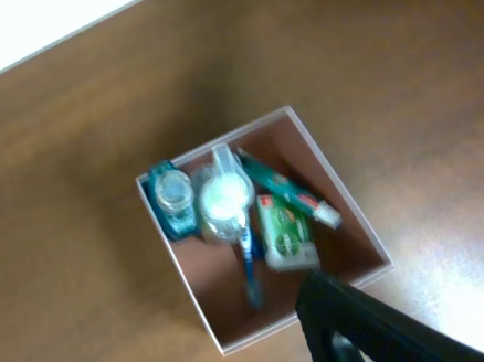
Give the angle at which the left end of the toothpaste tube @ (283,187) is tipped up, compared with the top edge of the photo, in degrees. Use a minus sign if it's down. 34
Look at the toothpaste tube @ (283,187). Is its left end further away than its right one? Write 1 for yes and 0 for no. 1
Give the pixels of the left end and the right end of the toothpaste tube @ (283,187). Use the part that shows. (234,154) and (338,224)
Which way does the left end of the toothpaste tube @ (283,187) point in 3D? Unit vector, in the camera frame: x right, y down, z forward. x=-0.75, y=-0.55, z=0.37
